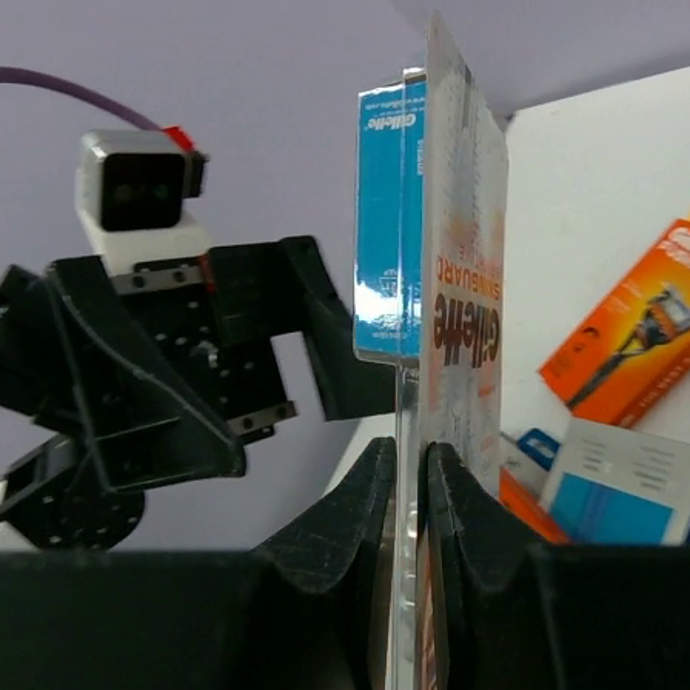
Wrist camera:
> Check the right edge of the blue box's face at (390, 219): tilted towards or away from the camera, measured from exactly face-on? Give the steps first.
Normal (right, down, forward): (-0.50, -0.02, -0.87)
Result: Towards.
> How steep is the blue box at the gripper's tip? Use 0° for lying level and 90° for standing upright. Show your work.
Ends: upper (393, 71); lower (387, 362)
Axis, lower to upper (right, down, forward): (0.02, -1.00, 0.01)
Up: (-0.78, -0.45, -0.45)
Result: 25 deg.
